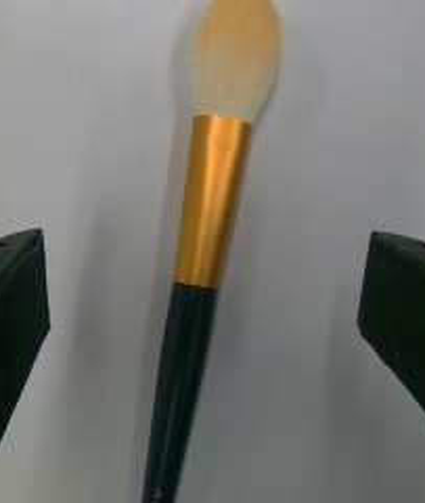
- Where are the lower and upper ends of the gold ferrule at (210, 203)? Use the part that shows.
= (196, 285) and (226, 117)
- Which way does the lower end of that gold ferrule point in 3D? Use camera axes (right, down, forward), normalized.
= [-0.18, 0.98, 0.04]
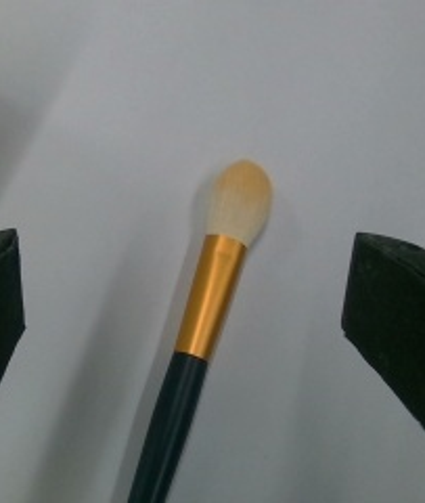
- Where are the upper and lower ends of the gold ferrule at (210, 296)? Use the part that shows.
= (228, 237) and (191, 355)
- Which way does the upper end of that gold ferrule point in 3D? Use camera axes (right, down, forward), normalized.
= [0.28, -0.86, 0.42]
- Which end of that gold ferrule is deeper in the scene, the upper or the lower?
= the upper end
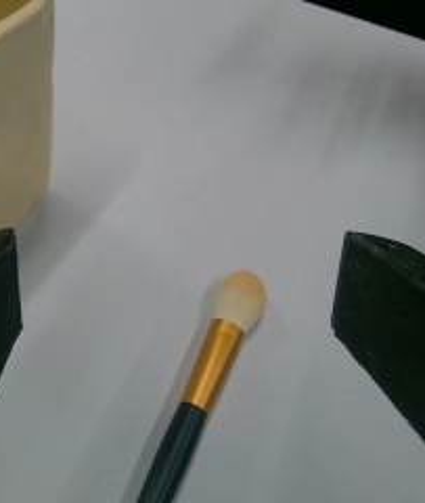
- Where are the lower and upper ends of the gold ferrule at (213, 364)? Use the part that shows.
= (196, 407) and (230, 322)
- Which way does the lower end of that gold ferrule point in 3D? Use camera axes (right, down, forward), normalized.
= [-0.32, 0.65, -0.69]
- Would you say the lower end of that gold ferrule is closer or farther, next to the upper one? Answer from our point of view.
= closer
